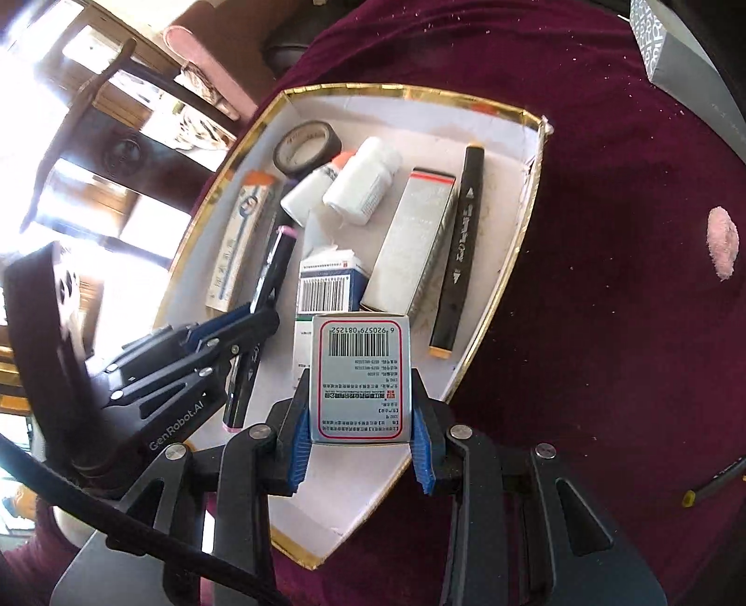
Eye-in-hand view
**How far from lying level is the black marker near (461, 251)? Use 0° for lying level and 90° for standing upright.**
0°

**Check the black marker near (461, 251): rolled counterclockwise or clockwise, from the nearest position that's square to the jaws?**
clockwise

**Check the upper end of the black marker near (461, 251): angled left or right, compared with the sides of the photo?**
right

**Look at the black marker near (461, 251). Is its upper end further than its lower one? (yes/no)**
yes

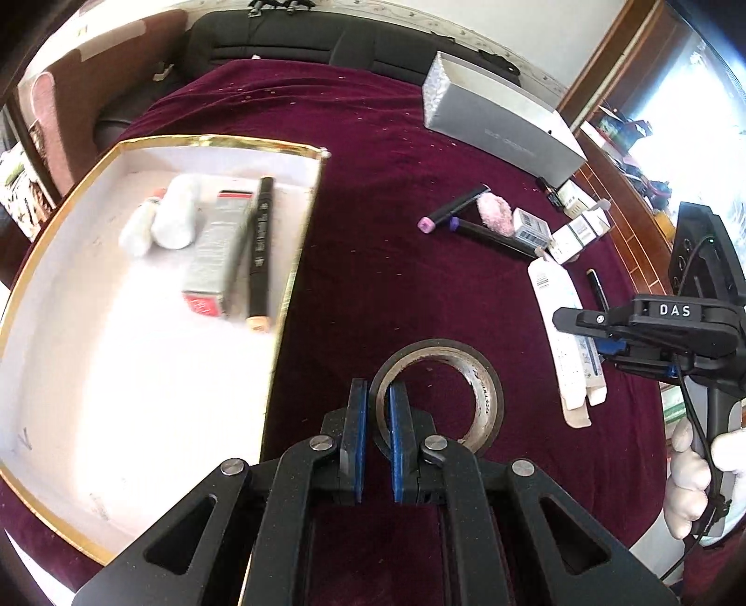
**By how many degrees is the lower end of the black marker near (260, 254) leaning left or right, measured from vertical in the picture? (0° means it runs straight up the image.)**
4° left

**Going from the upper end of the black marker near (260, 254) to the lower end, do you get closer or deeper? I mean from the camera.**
closer

